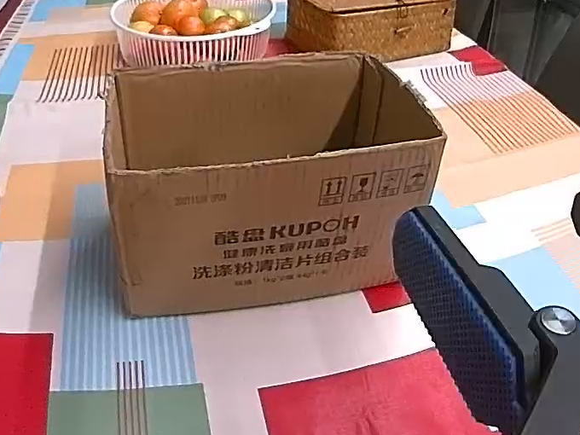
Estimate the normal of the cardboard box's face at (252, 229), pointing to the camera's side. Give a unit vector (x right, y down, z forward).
x=0.23, y=0.68, z=-0.70

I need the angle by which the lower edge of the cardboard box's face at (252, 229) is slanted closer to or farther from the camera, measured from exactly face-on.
45° farther.

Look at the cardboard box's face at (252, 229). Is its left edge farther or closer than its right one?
Closer.

